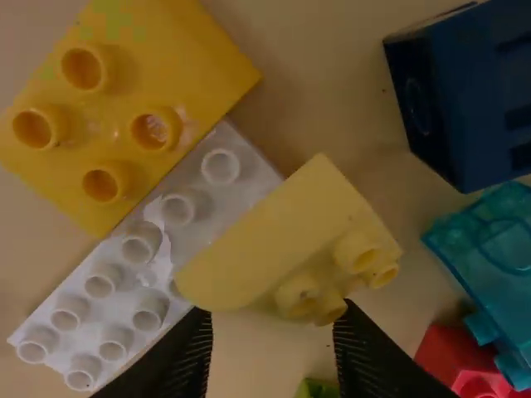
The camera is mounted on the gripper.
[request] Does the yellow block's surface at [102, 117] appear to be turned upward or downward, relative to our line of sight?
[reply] Downward.
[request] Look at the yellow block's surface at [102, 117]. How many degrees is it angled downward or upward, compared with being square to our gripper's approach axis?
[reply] 5 degrees upward.
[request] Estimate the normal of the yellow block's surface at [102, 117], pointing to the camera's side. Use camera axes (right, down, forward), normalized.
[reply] (0.02, 0.35, -0.94)
